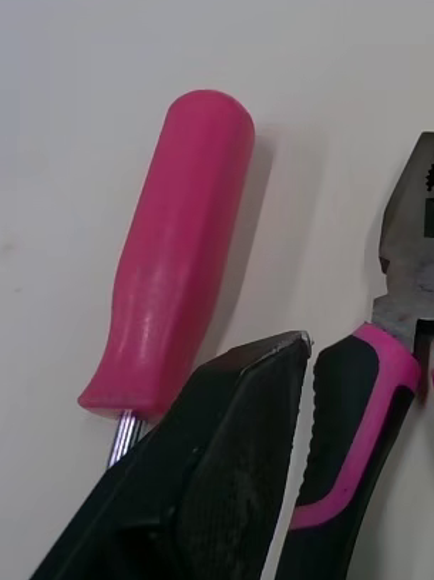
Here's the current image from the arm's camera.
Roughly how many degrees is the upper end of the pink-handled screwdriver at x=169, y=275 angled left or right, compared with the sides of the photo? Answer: Right by 17°
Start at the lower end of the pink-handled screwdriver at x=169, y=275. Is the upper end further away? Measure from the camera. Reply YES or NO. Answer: YES
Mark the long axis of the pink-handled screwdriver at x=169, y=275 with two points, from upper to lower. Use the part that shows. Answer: x=224, y=94 and x=112, y=467
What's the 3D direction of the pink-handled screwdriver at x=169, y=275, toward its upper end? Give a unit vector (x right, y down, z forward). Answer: [0.23, -0.92, 0.31]
